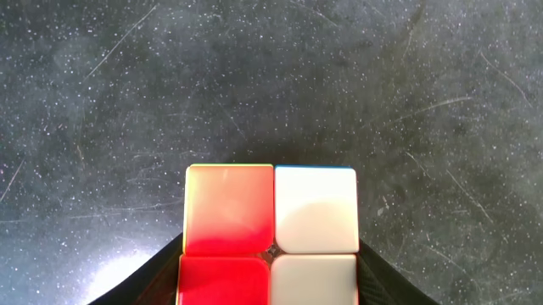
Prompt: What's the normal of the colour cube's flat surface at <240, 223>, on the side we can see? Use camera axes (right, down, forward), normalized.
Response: [0.08, -0.20, -0.98]

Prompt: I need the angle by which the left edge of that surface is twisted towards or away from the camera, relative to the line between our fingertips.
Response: 4 degrees towards the camera

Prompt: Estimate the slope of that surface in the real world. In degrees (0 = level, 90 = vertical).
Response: 2 degrees

